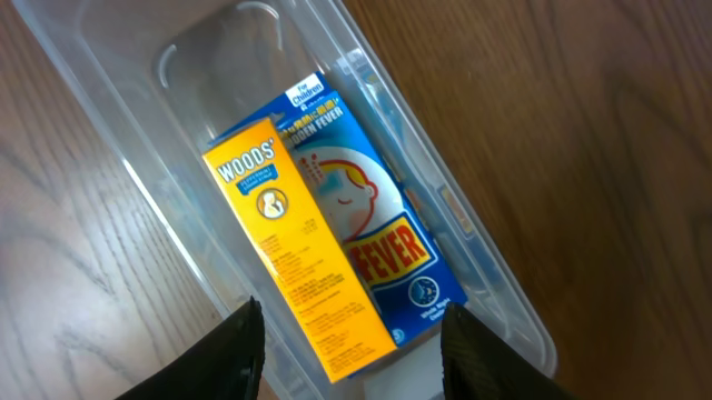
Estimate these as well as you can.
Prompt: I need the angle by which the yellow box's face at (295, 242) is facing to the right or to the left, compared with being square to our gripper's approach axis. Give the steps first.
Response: Normal (right, down, forward): [0.06, 0.07, -1.00]
Fingers: [0.00, -0.42, 0.91]
Result: 4° right

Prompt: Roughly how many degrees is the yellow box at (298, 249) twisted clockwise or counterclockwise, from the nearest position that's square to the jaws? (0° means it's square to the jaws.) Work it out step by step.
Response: Ends: upper (231, 135); lower (368, 367)
Axis, lower to upper (right, down, forward): [-0.49, -0.87, -0.09]
Fingers: [0.00, -0.42, 0.91]
Result: 31° CCW

